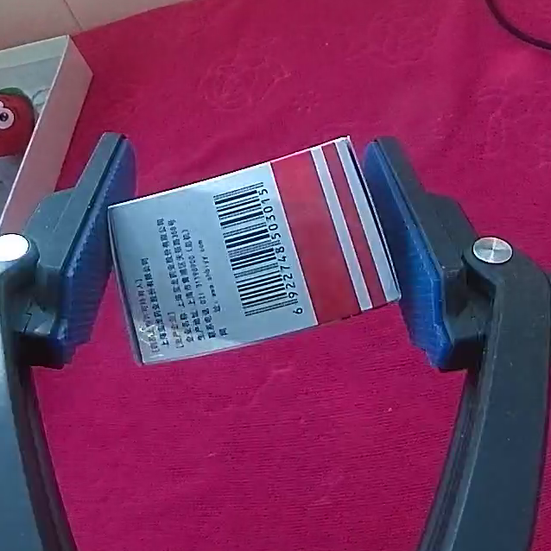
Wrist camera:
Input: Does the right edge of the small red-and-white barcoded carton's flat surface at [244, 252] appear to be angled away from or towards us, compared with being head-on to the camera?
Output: towards us
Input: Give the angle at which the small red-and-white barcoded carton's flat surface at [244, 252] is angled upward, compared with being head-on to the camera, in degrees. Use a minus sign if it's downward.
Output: 13
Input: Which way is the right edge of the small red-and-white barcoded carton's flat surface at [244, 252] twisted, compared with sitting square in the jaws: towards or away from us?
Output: towards us
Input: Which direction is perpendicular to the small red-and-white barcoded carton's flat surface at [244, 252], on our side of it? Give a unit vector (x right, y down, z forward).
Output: x=-0.15, y=-0.17, z=-0.97
